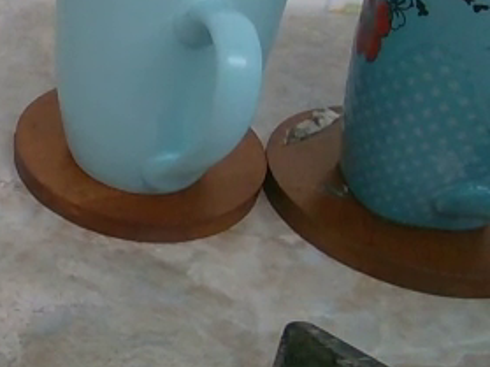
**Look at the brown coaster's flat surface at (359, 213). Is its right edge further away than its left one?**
yes

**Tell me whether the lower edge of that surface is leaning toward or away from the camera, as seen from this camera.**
toward

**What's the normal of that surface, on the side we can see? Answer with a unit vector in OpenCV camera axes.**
(0.23, -0.75, -0.62)

